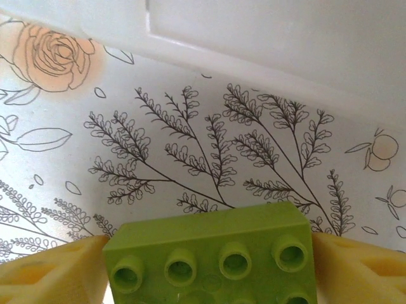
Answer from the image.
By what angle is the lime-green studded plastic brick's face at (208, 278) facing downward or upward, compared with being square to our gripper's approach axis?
22 degrees up
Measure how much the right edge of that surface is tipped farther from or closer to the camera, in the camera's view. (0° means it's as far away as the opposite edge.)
1 degree closer
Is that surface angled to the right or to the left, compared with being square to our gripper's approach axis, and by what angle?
2 degrees left
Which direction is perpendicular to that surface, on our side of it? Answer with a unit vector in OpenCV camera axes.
(-0.04, 0.05, -1.00)
